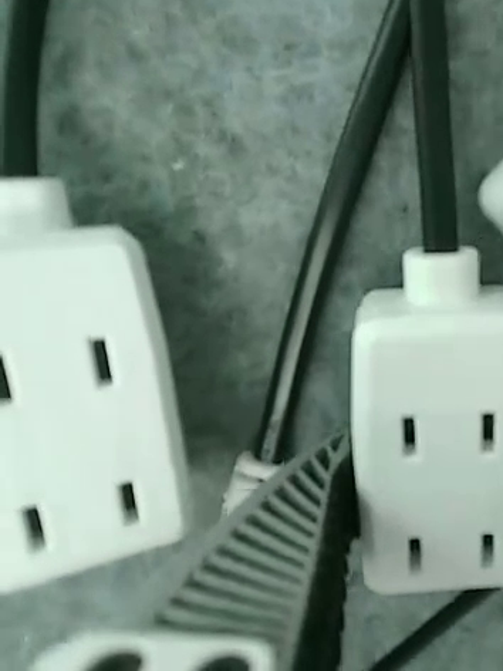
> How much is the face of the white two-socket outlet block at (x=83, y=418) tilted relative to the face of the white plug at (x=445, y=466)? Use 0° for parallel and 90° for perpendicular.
22°
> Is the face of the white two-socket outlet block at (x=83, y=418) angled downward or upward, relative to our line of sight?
Downward
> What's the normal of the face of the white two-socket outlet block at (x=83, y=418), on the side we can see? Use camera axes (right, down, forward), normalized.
(0.09, 0.17, -0.98)
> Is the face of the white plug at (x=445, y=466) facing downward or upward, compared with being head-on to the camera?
Downward
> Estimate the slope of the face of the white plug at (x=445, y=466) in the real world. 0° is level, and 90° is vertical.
4°
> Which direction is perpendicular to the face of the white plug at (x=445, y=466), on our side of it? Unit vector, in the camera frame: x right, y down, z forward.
(-0.26, 0.31, -0.92)
